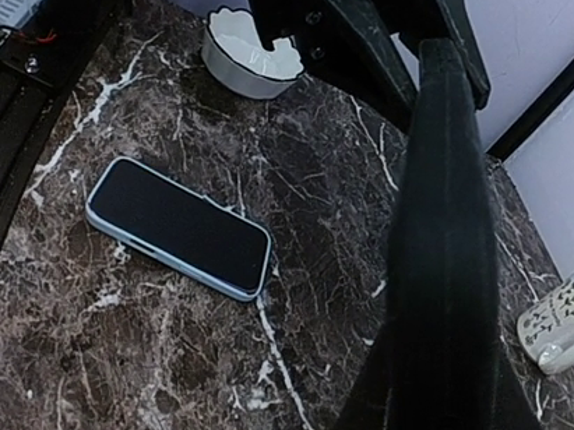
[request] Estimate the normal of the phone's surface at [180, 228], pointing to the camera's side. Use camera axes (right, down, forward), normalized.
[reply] [0.45, -0.58, -0.68]
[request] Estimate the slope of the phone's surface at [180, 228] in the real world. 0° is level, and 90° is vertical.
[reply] 1°
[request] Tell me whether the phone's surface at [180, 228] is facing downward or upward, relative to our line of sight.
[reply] upward
